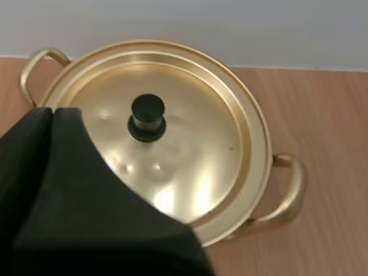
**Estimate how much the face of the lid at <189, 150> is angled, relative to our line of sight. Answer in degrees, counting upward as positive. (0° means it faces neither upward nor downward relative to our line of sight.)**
31

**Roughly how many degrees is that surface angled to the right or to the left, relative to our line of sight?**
9 degrees right.

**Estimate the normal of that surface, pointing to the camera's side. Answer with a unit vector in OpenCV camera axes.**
(0.13, -0.54, -0.83)

